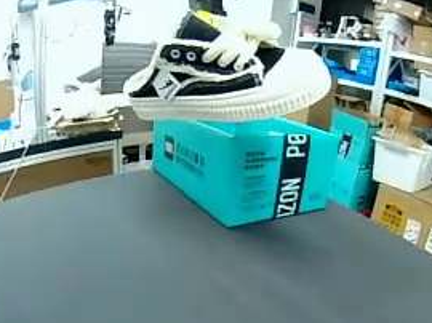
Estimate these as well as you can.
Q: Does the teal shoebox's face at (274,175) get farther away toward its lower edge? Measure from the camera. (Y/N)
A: Y
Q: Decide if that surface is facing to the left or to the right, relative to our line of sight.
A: Right.
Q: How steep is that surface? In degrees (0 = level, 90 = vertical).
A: 90 degrees.
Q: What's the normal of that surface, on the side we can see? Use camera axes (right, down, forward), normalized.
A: (0.48, 0.27, -0.83)
